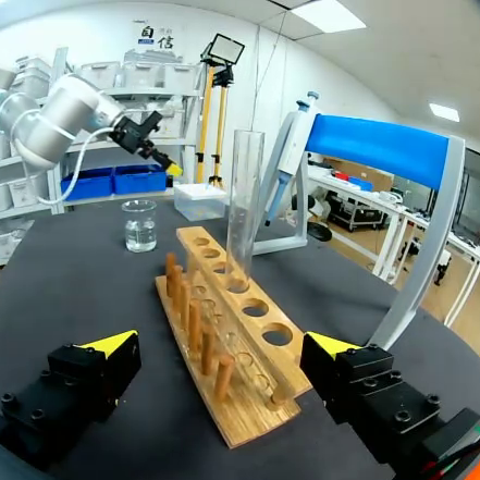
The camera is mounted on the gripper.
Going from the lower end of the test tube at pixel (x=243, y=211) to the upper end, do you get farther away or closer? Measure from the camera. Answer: Closer
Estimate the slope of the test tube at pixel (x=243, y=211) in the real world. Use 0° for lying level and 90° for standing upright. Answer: 87 degrees
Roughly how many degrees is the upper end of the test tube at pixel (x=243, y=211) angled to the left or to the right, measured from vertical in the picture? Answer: Right by 5 degrees
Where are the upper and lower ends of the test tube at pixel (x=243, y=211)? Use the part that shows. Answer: (x=249, y=131) and (x=236, y=292)
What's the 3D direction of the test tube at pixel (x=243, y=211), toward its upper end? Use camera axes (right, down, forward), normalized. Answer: (0.08, -0.89, -0.45)
